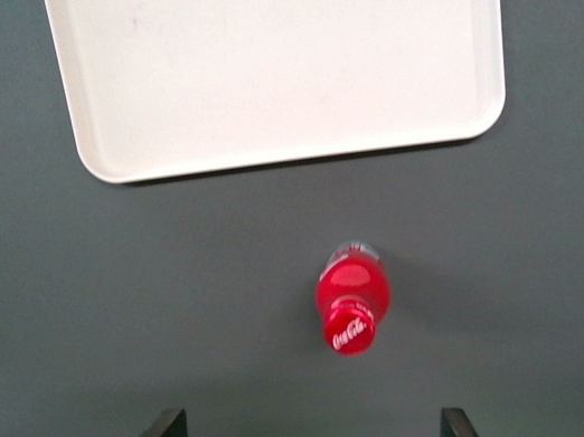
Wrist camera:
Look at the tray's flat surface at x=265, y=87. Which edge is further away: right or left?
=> Left.
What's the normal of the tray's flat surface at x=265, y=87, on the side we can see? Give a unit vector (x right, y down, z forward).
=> [-0.14, 0.06, -0.99]
